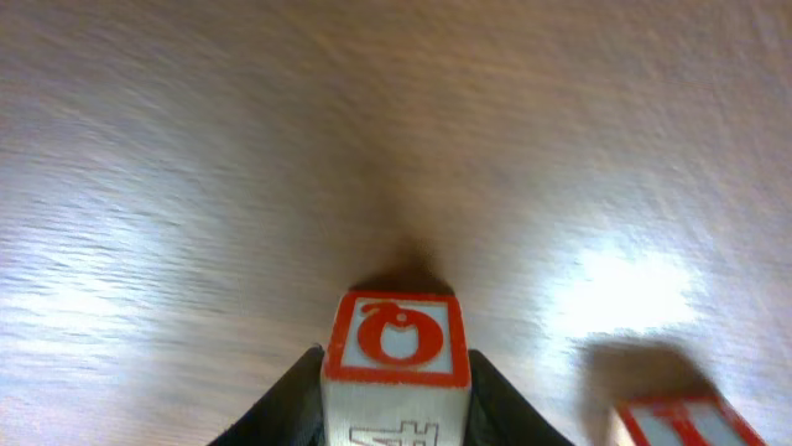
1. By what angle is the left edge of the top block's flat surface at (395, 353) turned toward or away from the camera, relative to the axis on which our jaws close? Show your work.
Normal (right, down, forward): x=0.05, y=-0.86, z=-0.50
Line between the fingertips: x=1.00, y=0.01, z=0.00
Result: toward by 3°
